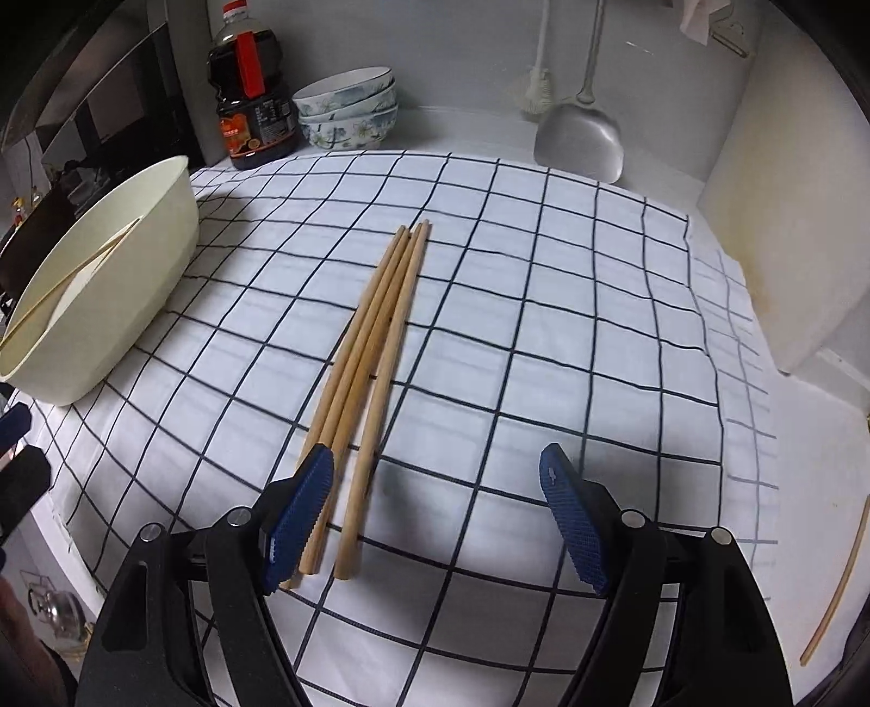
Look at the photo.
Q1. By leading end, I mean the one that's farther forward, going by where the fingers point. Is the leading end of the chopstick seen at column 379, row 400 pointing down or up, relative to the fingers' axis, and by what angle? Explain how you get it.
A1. Ends: upper column 427, row 221; lower column 341, row 579
Axis, lower to upper (right, down, forward): x=0.14, y=-0.82, z=0.55
Fingers: x=0.00, y=-0.20, z=0.98
Result: 44° up

